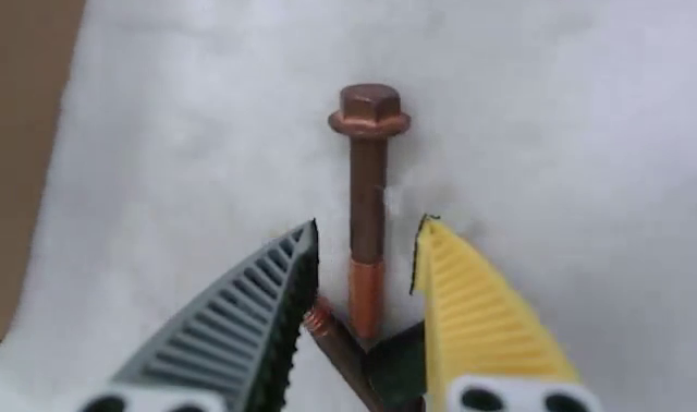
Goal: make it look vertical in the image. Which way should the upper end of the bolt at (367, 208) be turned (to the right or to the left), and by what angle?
turn it 1° left

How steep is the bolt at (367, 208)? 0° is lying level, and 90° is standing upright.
3°

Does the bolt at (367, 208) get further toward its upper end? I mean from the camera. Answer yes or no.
no

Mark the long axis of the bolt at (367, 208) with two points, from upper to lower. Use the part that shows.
(370, 84) and (364, 341)

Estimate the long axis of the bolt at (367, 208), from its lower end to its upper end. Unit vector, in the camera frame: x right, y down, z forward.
x=0.01, y=-0.90, z=-0.43

